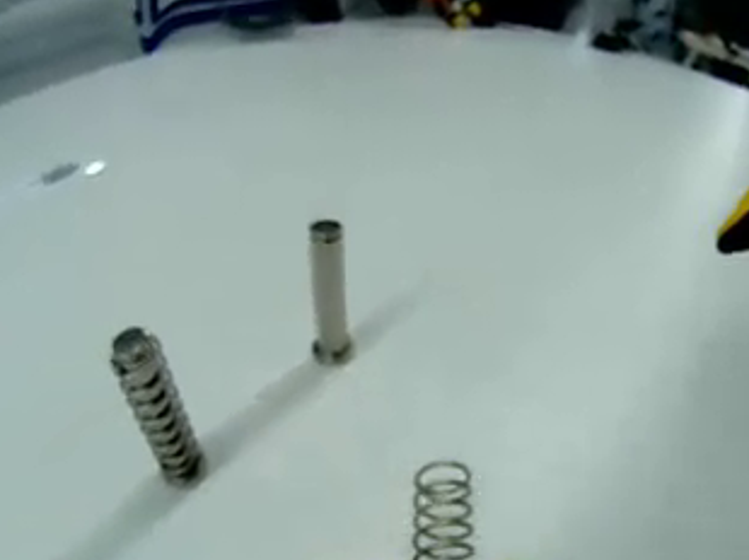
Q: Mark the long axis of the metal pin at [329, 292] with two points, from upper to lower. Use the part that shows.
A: [324, 220] and [335, 363]
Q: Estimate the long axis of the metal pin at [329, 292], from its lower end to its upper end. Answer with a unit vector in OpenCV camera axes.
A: [-0.01, -0.82, -0.58]
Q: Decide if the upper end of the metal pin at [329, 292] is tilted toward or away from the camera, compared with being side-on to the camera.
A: Toward
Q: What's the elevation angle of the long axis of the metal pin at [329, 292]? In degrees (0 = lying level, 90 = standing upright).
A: 89°
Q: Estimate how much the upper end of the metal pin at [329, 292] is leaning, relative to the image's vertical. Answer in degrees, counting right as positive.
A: -4
